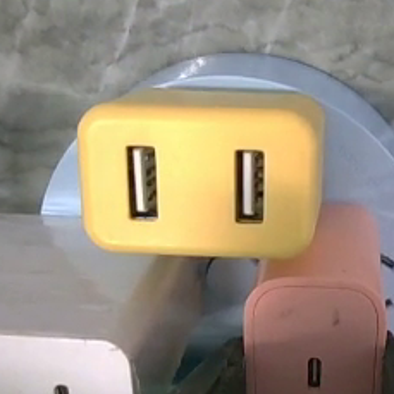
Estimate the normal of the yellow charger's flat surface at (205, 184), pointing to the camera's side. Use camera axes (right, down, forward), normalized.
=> x=-0.17, y=0.29, z=-0.94
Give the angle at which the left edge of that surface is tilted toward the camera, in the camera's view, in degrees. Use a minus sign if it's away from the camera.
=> -10
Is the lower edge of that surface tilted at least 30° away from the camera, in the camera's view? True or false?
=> false
